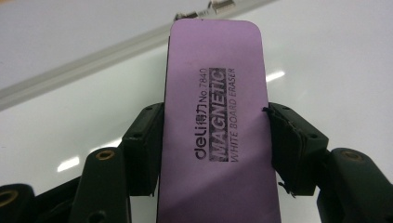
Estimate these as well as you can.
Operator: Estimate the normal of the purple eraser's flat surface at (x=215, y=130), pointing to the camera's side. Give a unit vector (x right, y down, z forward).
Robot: (0.03, -0.33, -0.94)
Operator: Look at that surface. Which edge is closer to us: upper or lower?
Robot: lower
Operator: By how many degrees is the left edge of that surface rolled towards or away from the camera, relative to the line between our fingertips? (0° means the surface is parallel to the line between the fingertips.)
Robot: towards by 2°
